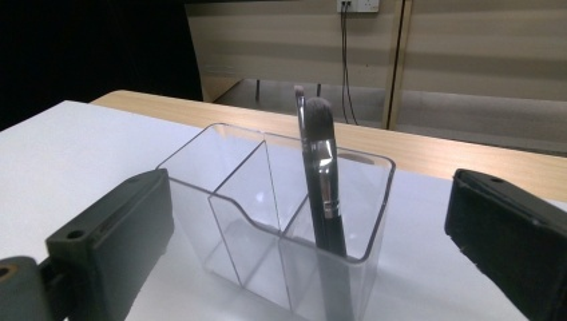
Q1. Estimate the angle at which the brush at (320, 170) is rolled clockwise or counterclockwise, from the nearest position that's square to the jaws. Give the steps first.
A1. Ends: upper (310, 86); lower (331, 257)
Axis, lower to upper (right, down, forward): [-0.13, -0.99, -0.08]
Fingers: [-0.01, -0.31, 0.95]
Result: CCW by 8°

